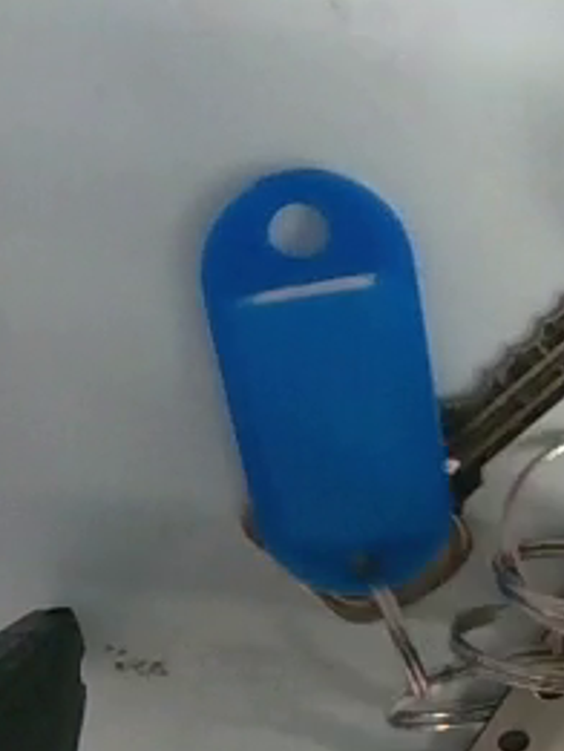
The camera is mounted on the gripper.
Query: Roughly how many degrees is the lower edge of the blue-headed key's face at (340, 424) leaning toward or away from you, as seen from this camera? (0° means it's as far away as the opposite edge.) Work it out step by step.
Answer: Normal (right, down, forward): x=-0.01, y=0.36, z=-0.93
Result: 24 deg away from me.
